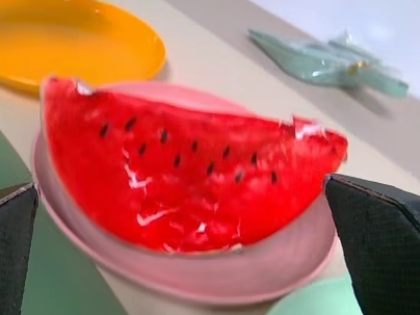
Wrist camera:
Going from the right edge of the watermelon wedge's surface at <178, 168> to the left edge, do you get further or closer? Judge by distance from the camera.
closer

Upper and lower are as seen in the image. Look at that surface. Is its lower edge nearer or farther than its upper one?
farther

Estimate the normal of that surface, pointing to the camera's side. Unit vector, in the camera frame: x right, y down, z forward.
x=0.26, y=0.23, z=-0.94

